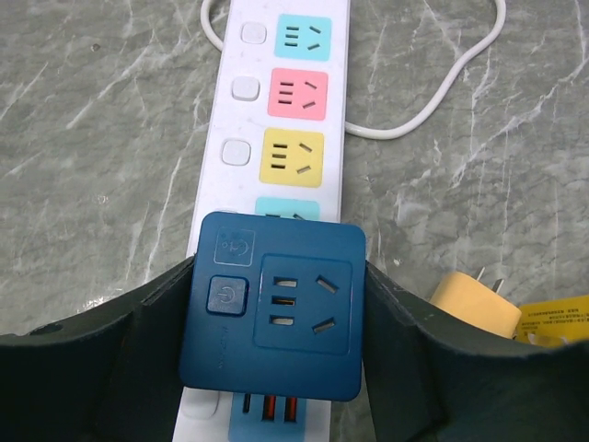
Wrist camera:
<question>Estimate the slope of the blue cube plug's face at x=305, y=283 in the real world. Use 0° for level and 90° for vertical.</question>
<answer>1 degree</answer>
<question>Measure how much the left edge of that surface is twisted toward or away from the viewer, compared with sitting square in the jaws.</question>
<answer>toward by 2 degrees</answer>
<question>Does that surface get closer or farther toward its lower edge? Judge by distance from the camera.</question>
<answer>closer</answer>
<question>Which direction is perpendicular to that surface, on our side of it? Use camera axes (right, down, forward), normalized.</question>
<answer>[0.04, -0.32, -0.95]</answer>
